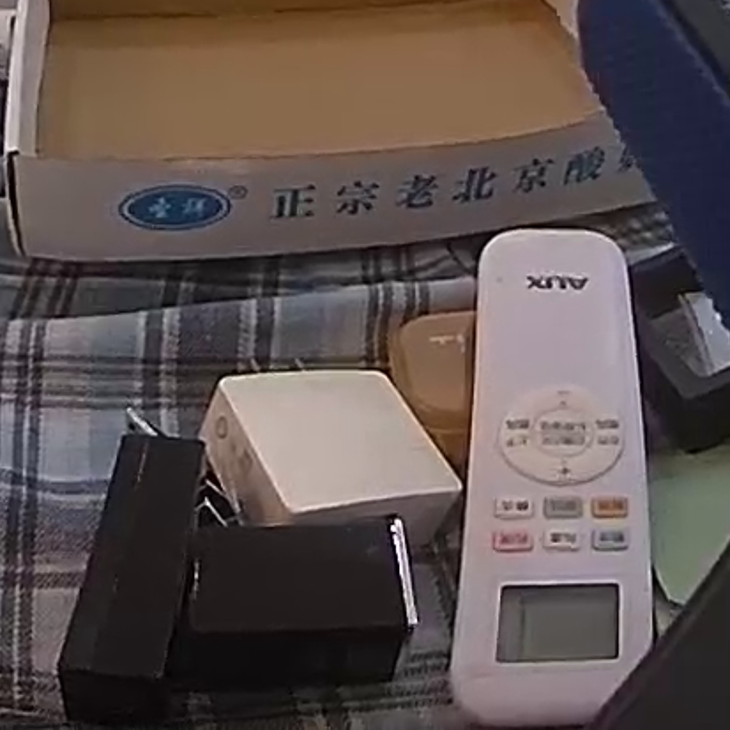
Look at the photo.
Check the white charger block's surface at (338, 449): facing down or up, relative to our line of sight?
Up.

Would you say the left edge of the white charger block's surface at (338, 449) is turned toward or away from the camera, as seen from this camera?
Toward.

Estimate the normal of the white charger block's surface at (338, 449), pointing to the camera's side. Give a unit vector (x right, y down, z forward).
[0.28, -0.77, -0.58]

